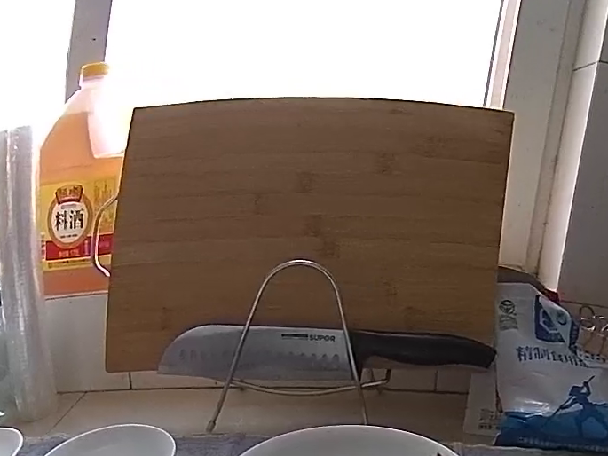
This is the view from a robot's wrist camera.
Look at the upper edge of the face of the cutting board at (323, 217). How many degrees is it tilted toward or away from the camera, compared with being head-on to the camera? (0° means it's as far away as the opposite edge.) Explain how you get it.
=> Normal (right, down, forward): [-0.05, -0.11, -0.99]
Result: 7° away
